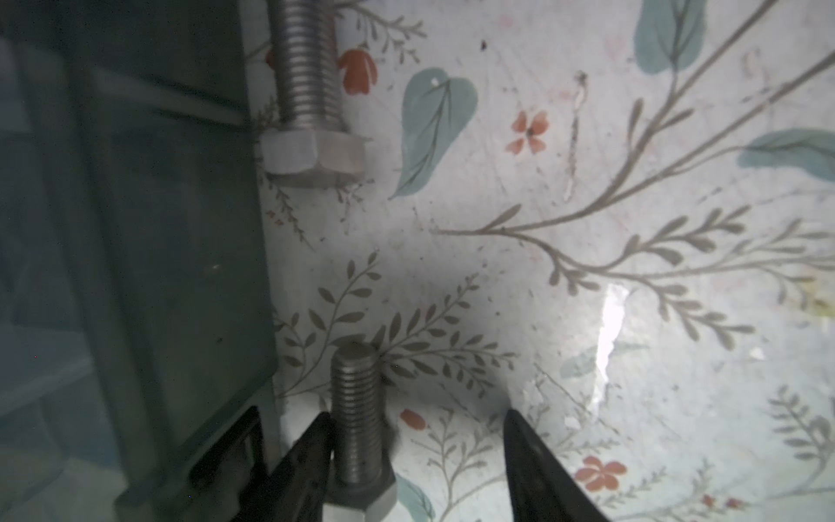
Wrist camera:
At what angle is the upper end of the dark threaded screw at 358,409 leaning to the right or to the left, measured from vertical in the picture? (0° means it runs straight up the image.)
left by 1 deg
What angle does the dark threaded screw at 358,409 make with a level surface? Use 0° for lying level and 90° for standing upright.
9 deg
